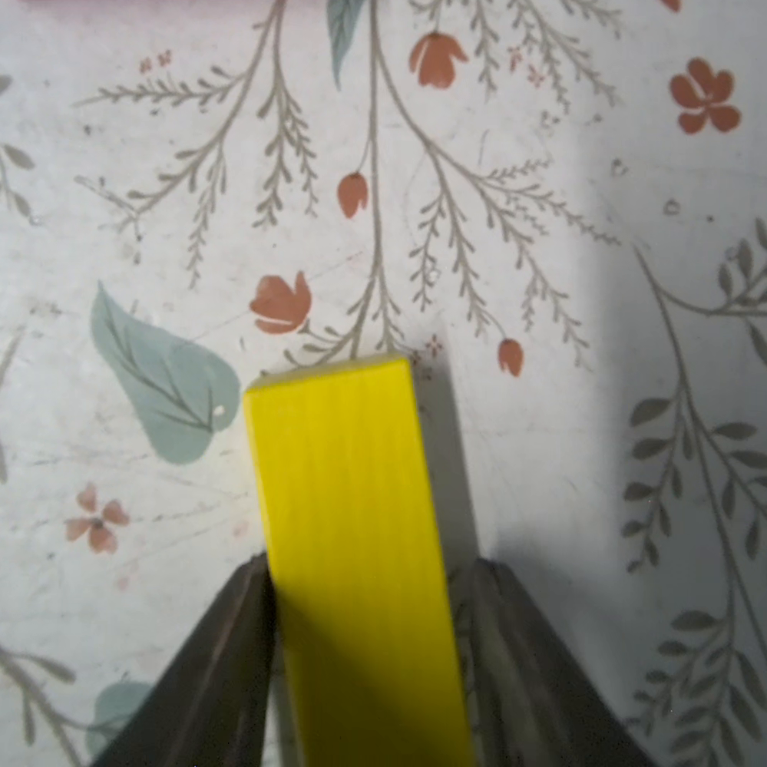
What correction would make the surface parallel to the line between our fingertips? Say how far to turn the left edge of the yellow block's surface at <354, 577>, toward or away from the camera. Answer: Turn it 5 degrees away from the camera
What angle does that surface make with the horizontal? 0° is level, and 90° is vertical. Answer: 3 degrees
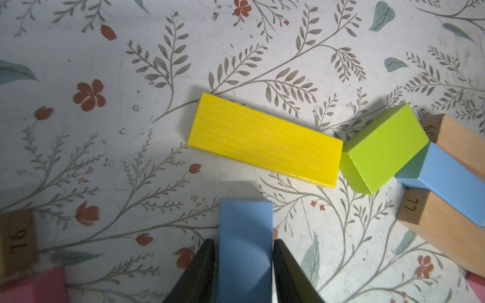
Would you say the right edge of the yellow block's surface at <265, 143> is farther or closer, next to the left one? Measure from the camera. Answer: Farther
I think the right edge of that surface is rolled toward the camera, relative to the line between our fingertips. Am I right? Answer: No
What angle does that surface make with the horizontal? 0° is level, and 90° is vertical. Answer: 1 degree
